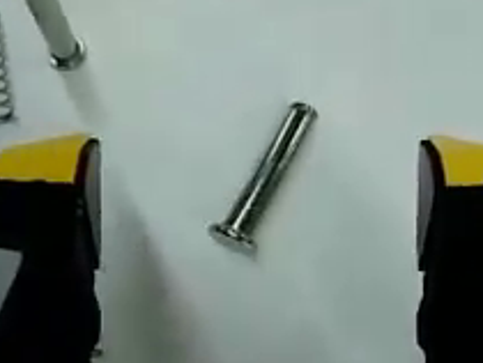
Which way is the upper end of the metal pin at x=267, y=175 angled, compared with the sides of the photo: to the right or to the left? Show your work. Ends: upper x=306, y=104; lower x=226, y=245
Result: right
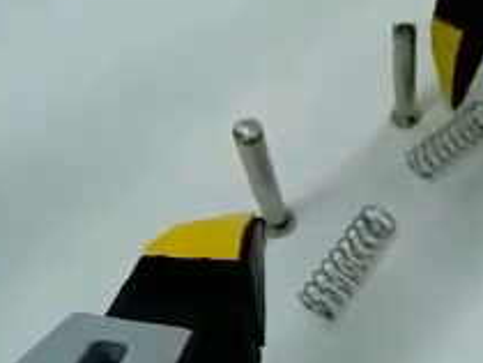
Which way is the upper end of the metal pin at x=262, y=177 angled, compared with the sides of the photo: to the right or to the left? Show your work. Ends: upper x=243, y=120; lower x=283, y=234
Result: left
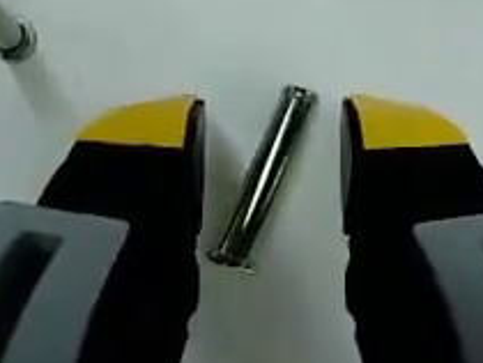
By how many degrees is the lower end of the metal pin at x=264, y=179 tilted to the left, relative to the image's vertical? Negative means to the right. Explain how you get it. Ends: lower x=224, y=266; upper x=301, y=88
Result: 23
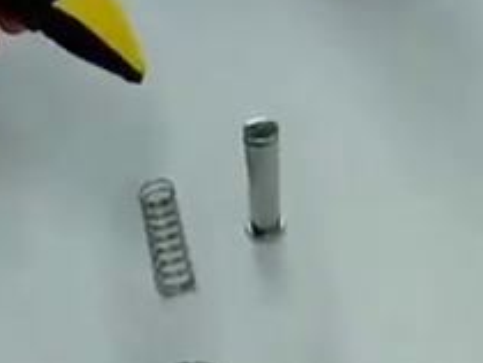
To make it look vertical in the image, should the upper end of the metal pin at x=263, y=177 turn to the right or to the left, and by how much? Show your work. Ends: upper x=260, y=118; lower x=266, y=238
Result: turn it 3° right
